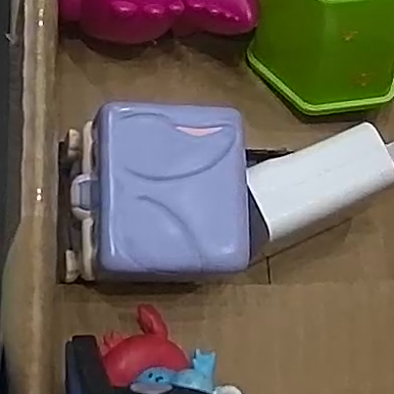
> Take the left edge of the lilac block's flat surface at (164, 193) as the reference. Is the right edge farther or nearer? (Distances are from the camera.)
Farther
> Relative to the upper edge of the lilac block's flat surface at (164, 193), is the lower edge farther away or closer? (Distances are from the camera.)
Closer
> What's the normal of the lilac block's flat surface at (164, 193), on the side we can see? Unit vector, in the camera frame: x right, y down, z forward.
x=0.27, y=-0.16, z=-0.95
